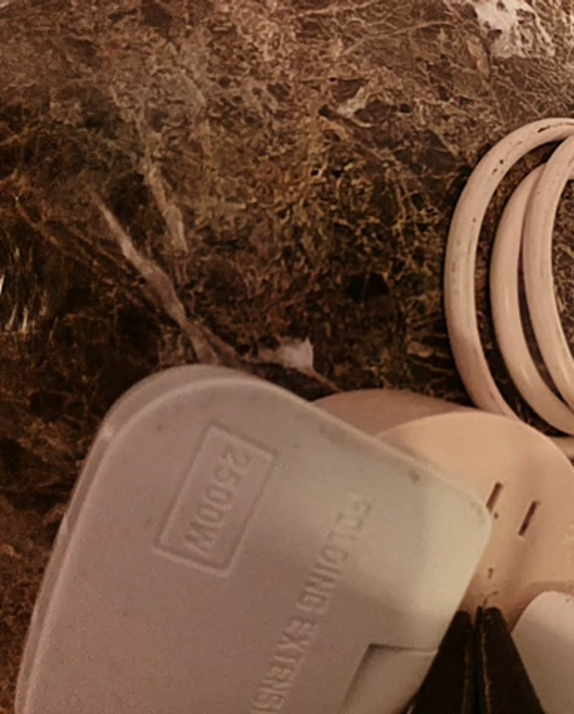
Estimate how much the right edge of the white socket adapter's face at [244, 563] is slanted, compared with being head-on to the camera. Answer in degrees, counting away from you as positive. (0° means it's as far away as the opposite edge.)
17
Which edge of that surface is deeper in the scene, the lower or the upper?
the lower edge
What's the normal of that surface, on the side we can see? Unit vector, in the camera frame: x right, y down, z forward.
[0.31, 0.12, -0.94]
